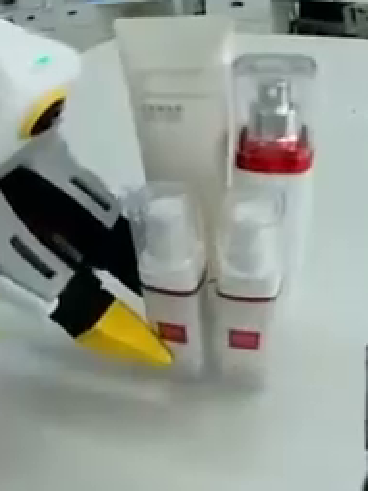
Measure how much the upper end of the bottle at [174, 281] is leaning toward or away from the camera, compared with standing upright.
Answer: away from the camera by 5 degrees
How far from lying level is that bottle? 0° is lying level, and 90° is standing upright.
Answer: 85 degrees
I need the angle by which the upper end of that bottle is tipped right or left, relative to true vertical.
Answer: 0 degrees
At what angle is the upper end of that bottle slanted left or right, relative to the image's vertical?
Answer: left by 7 degrees
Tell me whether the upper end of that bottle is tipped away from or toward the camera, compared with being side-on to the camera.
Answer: toward the camera
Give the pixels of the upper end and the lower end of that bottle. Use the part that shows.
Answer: [163, 184] and [187, 377]
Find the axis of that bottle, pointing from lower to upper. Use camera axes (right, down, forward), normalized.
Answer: [-0.08, -0.82, -0.57]
